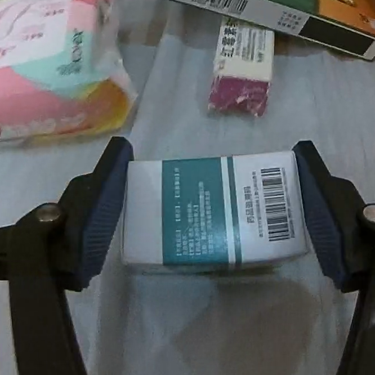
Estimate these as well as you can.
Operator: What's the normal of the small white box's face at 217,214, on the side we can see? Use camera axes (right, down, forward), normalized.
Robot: (-0.10, -0.24, -0.96)
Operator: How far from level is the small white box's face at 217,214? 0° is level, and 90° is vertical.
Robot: 6°
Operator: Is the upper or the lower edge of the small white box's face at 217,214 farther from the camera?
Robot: the upper edge
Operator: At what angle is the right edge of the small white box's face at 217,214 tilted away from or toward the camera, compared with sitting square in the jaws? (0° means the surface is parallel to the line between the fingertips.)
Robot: toward the camera by 3°
